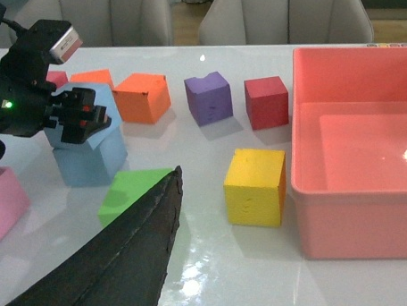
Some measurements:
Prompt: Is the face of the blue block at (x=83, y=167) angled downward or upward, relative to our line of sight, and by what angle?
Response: 44 deg downward

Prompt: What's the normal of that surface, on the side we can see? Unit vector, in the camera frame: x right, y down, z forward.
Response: x=-0.04, y=0.65, z=-0.76

